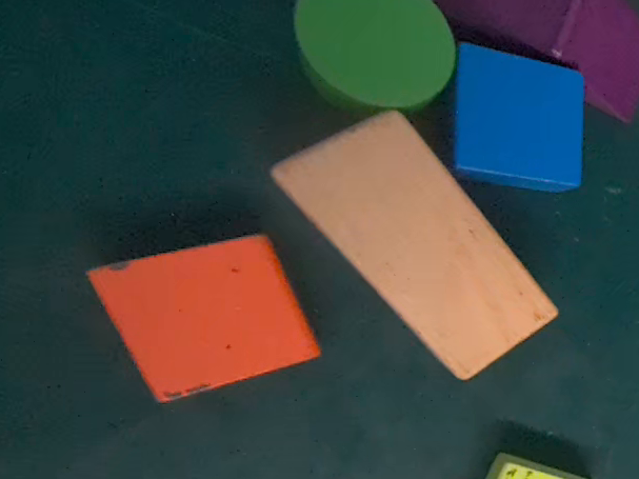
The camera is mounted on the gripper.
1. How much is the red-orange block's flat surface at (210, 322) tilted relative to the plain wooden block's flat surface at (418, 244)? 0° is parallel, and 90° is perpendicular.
3°
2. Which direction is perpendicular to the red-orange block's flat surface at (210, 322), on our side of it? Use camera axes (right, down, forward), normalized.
[-0.06, -0.01, -1.00]
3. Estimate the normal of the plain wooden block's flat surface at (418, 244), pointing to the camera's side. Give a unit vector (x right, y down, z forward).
[-0.02, 0.03, -1.00]
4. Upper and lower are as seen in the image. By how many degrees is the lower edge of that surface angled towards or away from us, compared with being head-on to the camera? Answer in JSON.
{"direction": "away", "degrees": 2}
